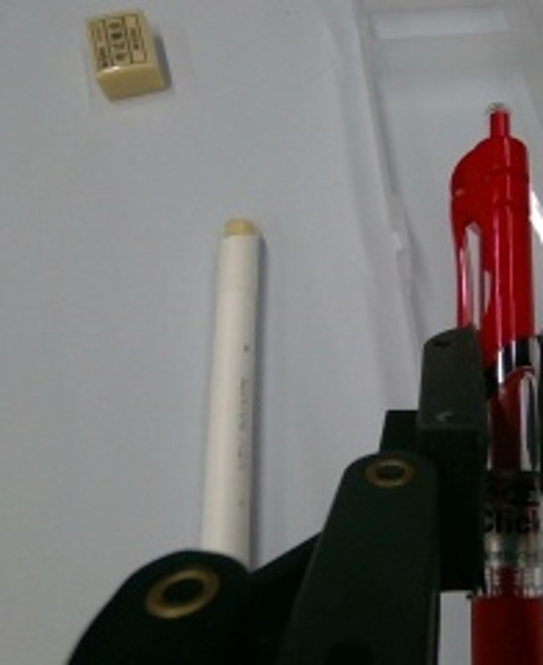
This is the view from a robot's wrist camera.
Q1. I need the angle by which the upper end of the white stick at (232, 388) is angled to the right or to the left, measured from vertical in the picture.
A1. To the right by 3 deg

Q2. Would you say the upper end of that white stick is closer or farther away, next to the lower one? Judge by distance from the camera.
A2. Farther away

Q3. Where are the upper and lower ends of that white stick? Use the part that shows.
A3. (241, 219) and (224, 565)

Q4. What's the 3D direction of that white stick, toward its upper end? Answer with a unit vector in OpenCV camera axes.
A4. x=0.02, y=-0.93, z=0.36

